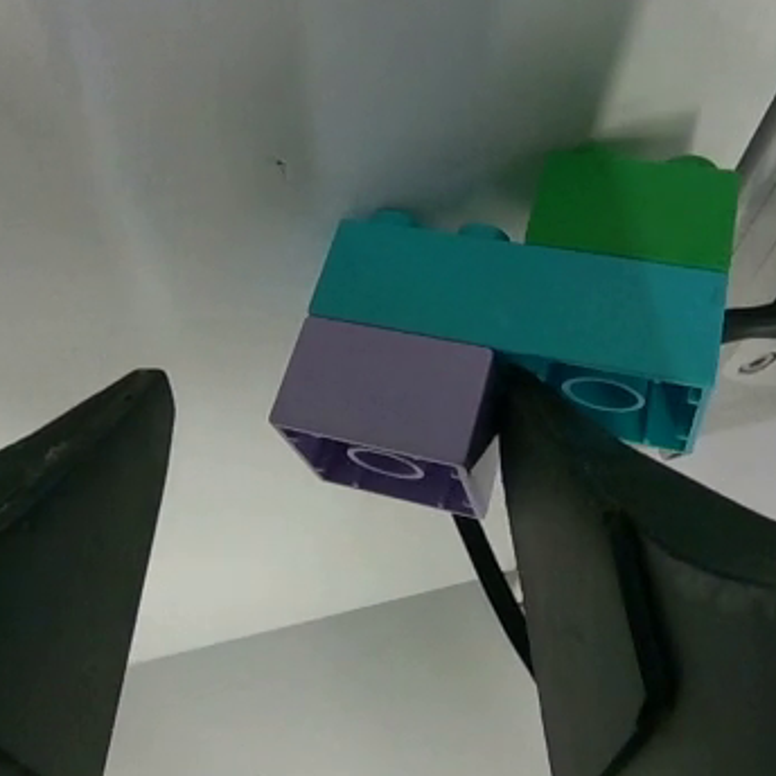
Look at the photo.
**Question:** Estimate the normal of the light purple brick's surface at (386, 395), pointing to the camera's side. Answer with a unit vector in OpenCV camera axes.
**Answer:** x=-0.19, y=-0.38, z=-0.91

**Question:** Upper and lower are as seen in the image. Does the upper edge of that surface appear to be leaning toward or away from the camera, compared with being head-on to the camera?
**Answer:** away

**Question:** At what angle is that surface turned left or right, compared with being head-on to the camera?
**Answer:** left by 12°

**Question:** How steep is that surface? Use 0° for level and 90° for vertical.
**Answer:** 89°

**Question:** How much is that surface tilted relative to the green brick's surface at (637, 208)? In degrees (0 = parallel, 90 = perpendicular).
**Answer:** 5°

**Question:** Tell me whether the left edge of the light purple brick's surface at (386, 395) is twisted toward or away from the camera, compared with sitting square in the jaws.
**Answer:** away

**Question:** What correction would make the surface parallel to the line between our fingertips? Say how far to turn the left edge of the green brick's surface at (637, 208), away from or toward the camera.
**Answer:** turn it toward the camera by 12°

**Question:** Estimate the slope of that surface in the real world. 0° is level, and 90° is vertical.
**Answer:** 86°

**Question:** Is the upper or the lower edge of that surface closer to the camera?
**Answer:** lower

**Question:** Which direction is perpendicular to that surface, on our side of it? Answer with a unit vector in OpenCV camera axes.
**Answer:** x=-0.19, y=-0.46, z=-0.87

